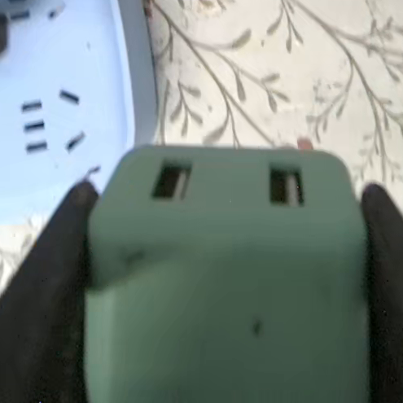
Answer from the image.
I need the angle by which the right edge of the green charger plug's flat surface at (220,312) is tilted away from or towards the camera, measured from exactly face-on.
2° towards the camera
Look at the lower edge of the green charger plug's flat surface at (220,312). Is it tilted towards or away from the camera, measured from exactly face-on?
Away from the camera
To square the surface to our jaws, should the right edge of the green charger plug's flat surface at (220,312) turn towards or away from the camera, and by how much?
Turn it 1° away from the camera
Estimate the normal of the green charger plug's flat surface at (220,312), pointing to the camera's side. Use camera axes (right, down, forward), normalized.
[-0.06, 0.39, -0.92]
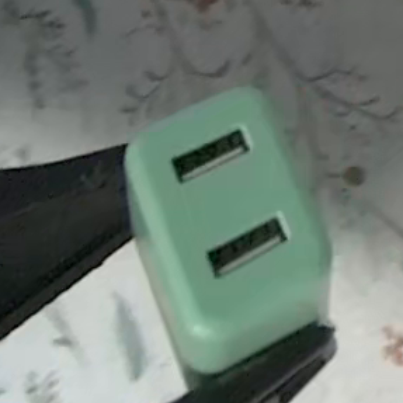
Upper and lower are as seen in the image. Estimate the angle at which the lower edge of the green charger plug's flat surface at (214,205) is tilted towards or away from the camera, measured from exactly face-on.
20° towards the camera
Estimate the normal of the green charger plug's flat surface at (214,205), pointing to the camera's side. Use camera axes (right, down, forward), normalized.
[-0.05, -0.34, -0.94]
